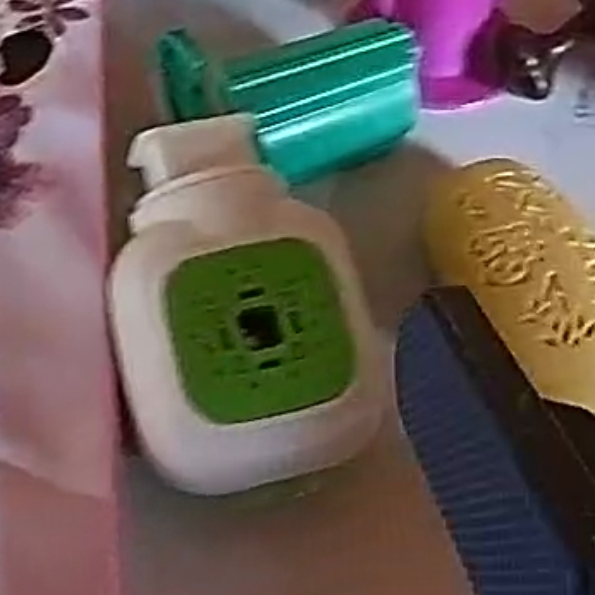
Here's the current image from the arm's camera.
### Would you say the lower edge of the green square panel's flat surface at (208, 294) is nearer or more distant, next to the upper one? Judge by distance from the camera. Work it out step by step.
Normal (right, down, forward): x=0.19, y=-0.26, z=-0.95
Result: nearer

